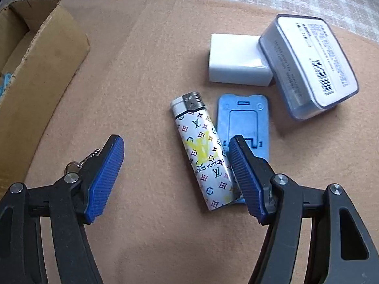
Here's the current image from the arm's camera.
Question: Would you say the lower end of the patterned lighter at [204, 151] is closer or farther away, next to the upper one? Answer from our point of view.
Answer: Closer

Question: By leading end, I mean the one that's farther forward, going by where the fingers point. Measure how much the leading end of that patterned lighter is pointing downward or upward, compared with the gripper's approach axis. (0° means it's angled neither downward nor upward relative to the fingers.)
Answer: 37° upward

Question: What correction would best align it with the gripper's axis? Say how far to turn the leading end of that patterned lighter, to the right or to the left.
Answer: Turn it 20° to the right

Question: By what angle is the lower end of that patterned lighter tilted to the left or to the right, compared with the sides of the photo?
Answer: 21° to the right

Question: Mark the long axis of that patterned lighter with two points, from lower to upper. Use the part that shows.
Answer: [225, 206] and [183, 95]

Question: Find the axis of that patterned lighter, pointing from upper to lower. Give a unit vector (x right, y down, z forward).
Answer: [0.31, 0.89, -0.34]

